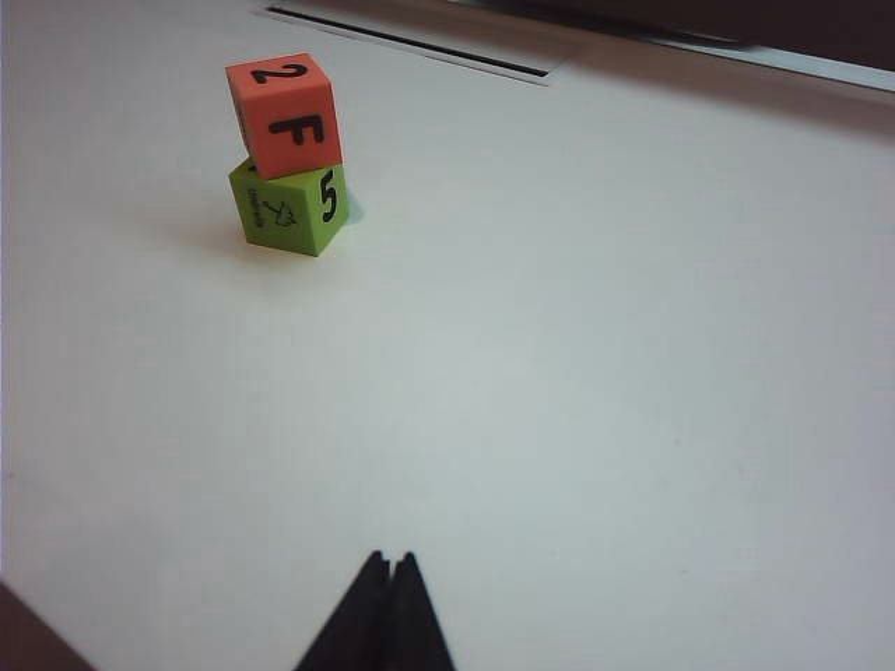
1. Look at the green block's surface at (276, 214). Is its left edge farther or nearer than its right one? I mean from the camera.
Farther.
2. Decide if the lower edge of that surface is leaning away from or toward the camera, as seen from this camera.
Away.
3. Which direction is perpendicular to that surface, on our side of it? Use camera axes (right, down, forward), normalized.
[-0.27, 0.67, -0.70]
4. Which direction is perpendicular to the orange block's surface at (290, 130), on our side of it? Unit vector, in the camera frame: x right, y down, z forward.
[0.47, 0.63, -0.62]
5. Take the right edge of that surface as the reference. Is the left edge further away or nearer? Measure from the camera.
Nearer.
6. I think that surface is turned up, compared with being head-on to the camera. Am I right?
No.
